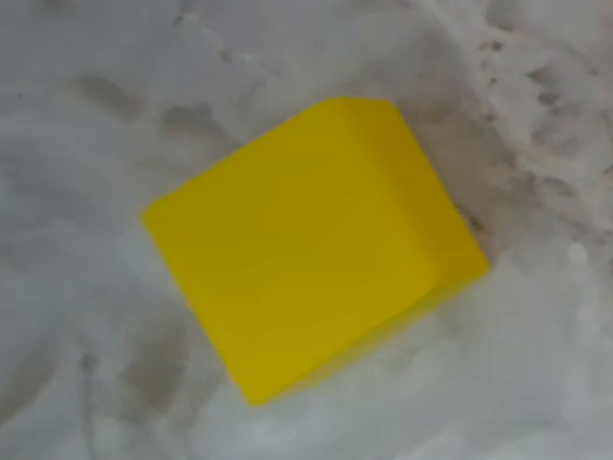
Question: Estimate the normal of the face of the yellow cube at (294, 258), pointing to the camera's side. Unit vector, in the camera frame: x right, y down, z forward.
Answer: [-0.57, 0.07, -0.82]

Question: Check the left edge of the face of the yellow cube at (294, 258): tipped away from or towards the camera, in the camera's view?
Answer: away

